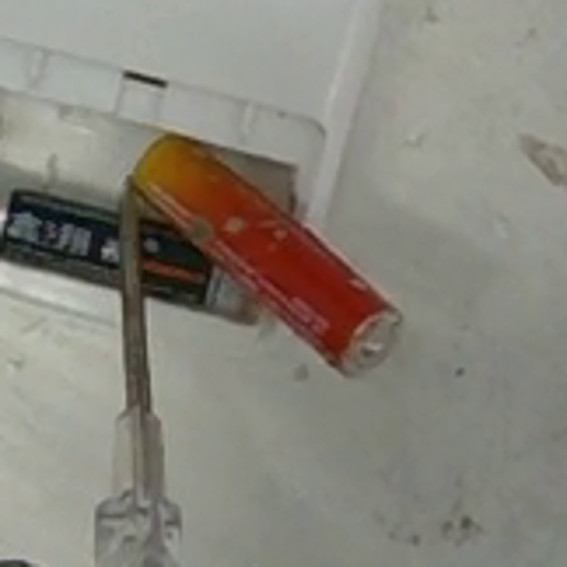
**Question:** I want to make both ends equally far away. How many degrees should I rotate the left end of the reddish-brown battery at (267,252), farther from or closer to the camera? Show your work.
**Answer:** Ends: left (151,147); right (382,356)
Axis, right to left (right, down, forward): [-0.61, -0.56, 0.56]
Result: turn it closer to the camera by 36 degrees

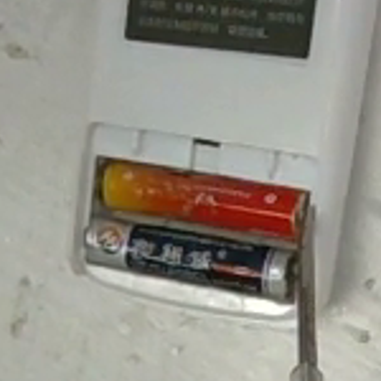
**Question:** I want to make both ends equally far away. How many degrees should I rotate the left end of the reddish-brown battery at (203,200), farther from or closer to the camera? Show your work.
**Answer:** Ends: left (100,183); right (303,217)
Axis, right to left (right, down, forward): [-0.93, -0.15, 0.34]
Result: turn it closer to the camera by 19 degrees

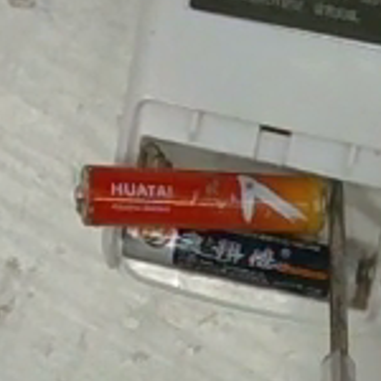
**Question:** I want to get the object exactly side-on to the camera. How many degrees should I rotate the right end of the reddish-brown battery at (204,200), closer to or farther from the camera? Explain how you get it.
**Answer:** Ends: right (327,207); left (77,193)
Axis, left to right (right, down, forward): [1.00, 0.05, 0.00]
Result: turn it closer to the camera by 1 degree

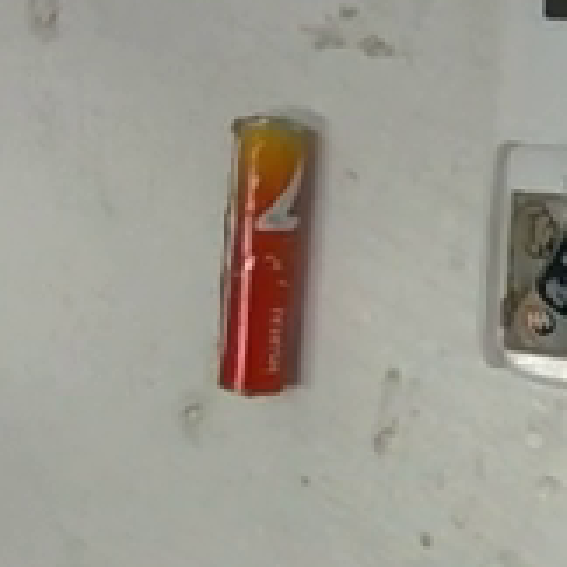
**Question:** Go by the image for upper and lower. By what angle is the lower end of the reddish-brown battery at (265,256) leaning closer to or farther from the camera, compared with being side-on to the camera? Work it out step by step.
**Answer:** Ends: lower (254,392); upper (276,118)
Axis, upper to lower (right, down, forward): [-0.09, 0.99, 0.13]
Result: farther from the camera by 6 degrees

